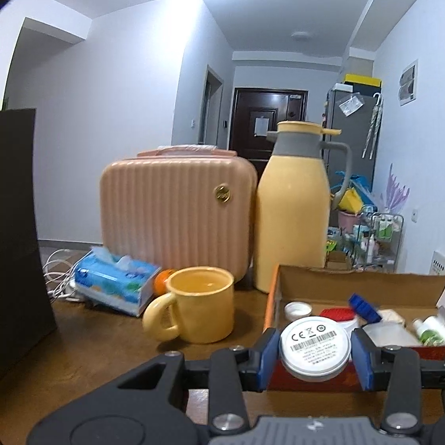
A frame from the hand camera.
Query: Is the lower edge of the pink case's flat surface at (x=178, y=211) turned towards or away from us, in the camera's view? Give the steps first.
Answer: Normal (right, down, forward): x=-0.18, y=0.20, z=-0.96
Result: Away.
